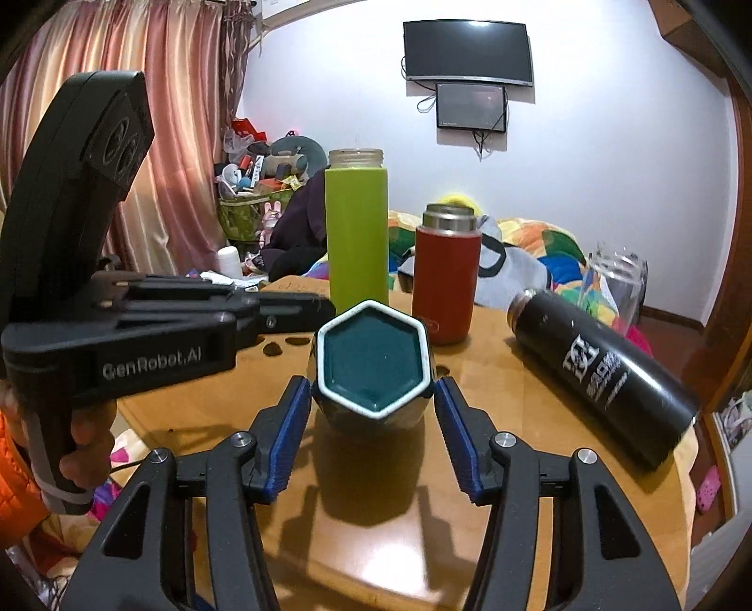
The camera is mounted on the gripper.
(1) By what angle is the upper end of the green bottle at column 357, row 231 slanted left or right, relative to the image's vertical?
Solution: Left by 1°
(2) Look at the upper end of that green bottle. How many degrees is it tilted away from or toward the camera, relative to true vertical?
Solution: 0°
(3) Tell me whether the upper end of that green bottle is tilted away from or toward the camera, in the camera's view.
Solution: Toward the camera
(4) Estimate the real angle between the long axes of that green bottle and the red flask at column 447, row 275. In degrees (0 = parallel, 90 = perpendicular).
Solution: 3°
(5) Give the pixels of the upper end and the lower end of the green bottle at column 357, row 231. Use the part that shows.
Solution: column 357, row 149 and column 358, row 313
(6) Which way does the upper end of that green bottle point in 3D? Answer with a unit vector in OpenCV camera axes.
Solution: [0.01, -0.90, -0.43]
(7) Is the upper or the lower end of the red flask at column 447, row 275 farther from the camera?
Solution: The lower end
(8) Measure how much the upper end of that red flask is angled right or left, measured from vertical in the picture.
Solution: Right by 4°
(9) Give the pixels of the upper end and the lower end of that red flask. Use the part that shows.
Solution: column 450, row 205 and column 440, row 345
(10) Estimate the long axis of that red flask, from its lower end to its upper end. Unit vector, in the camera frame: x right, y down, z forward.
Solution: [0.00, -0.92, -0.39]
